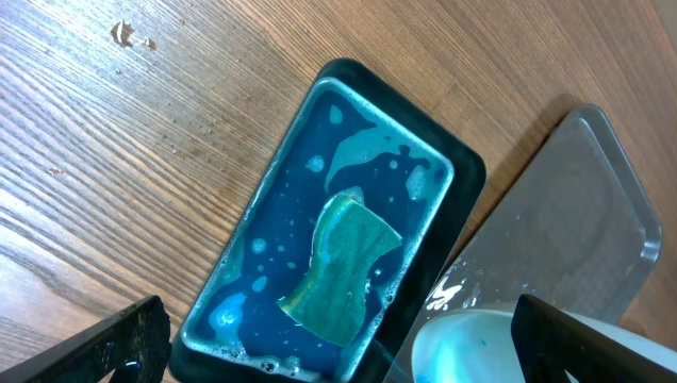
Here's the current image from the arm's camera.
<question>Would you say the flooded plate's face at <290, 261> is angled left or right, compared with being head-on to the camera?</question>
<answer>right</answer>
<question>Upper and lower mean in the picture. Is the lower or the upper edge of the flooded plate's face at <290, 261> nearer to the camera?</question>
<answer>the upper edge</answer>
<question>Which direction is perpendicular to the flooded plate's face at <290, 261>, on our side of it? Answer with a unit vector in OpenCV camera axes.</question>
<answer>x=0.33, y=0.13, z=-0.93</answer>
